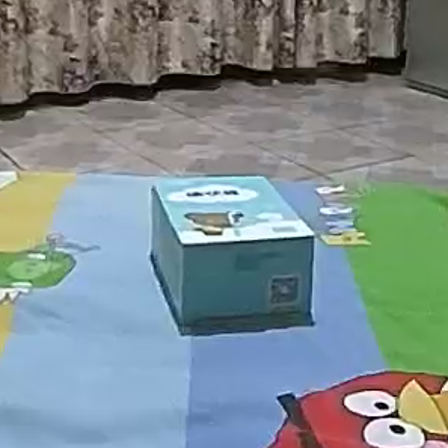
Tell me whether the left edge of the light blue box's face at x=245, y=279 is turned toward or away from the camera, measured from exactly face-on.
Toward the camera.

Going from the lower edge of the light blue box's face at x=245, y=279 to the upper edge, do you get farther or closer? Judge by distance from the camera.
Closer.

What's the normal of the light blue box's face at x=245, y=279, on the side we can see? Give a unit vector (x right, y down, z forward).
x=0.18, y=0.31, z=-0.93

